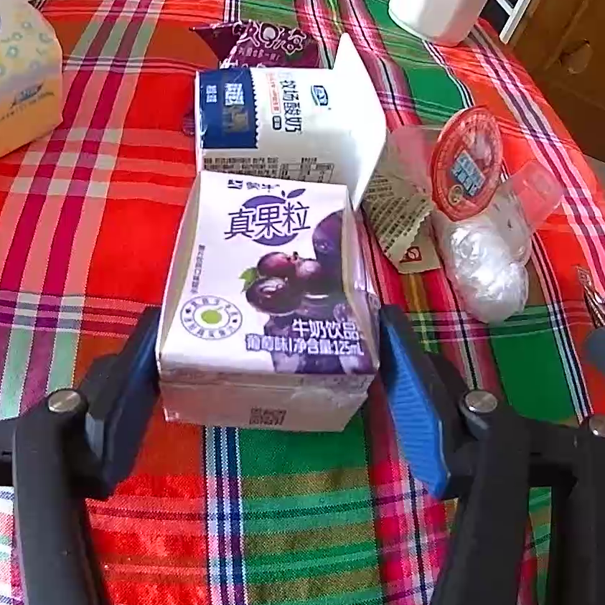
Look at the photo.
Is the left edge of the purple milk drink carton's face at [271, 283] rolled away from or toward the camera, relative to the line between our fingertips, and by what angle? Toward by 5°.
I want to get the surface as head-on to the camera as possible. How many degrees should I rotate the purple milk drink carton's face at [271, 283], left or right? Turn it left by 7°.
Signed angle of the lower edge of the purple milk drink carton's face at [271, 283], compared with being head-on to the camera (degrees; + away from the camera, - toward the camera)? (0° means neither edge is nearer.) -37
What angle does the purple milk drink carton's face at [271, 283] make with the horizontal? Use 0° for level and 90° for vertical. 11°.
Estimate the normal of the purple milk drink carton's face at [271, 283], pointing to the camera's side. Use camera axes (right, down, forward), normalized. [0.15, -0.57, -0.81]
